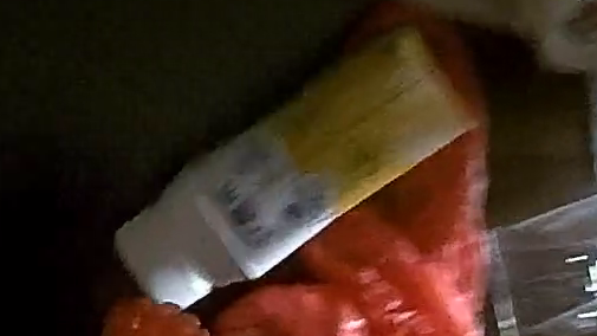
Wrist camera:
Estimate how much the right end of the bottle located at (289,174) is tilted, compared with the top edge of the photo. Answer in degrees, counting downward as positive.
-35

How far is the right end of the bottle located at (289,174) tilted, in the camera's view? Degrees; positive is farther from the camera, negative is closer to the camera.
-7

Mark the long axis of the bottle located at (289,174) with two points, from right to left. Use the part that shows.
(441,66) and (137,282)

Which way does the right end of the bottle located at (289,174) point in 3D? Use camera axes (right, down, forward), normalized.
(0.81, -0.58, -0.10)

